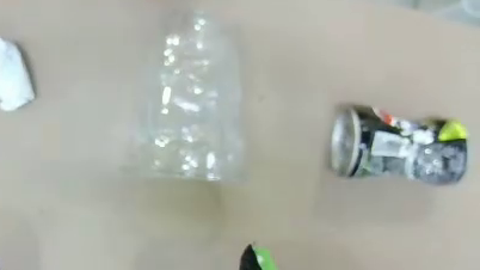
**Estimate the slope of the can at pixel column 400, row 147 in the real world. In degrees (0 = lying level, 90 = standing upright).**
1 deg

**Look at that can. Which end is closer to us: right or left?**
the left end

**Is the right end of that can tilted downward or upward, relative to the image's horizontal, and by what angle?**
downward by 8 deg

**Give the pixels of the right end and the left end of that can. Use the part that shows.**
column 468, row 158 and column 331, row 138

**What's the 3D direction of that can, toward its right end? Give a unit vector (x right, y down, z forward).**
[0.98, 0.11, 0.15]

